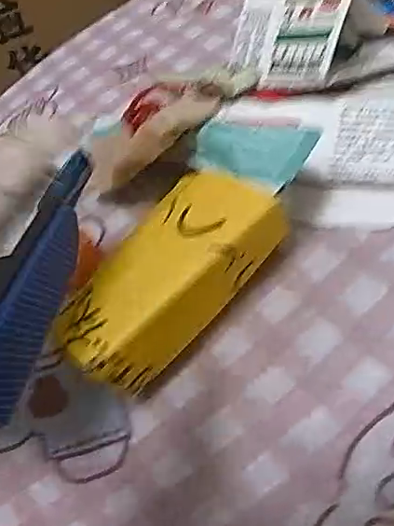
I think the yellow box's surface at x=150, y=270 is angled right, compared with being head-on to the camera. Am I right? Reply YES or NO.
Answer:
NO
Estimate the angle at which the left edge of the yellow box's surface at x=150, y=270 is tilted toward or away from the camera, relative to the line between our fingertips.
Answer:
Away from the camera by 17°
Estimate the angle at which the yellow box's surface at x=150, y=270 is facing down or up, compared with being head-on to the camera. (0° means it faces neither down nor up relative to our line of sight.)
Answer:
Up by 37°
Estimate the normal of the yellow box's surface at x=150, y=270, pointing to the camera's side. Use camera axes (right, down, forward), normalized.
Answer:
x=-0.35, y=-0.56, z=-0.75
